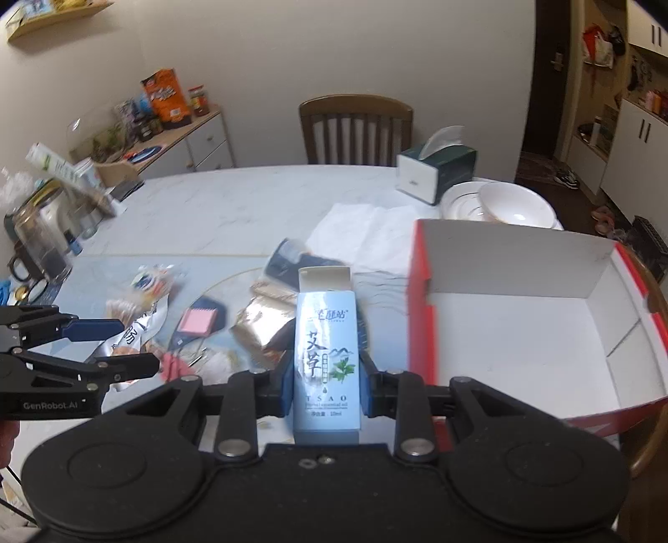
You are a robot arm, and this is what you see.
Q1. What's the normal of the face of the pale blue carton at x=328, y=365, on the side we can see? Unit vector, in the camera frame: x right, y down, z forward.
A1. (-0.01, -0.56, -0.83)

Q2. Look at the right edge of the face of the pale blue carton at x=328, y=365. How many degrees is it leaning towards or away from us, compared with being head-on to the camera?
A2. 2° towards

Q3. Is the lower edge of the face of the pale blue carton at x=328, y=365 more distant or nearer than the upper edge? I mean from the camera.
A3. Nearer

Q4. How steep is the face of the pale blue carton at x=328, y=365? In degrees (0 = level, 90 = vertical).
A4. 12°

